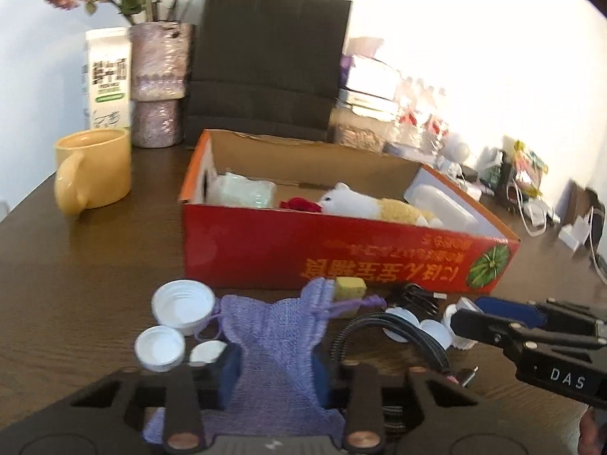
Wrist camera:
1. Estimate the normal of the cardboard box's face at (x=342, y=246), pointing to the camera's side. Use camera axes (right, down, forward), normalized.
x=0.20, y=0.53, z=-0.82
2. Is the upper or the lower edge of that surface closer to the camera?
upper
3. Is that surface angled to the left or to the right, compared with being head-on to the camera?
right
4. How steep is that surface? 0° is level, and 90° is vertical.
88 degrees
